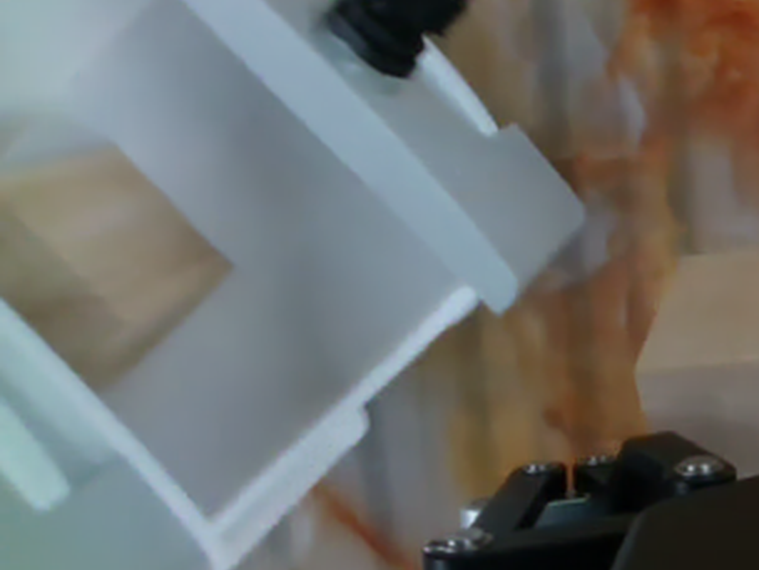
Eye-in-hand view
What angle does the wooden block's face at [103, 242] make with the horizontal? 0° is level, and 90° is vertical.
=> 88°
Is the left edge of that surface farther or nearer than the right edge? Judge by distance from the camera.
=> nearer
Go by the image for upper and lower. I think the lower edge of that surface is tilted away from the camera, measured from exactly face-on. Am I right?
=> no
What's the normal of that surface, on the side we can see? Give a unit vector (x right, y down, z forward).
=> (0.62, -0.61, -0.50)
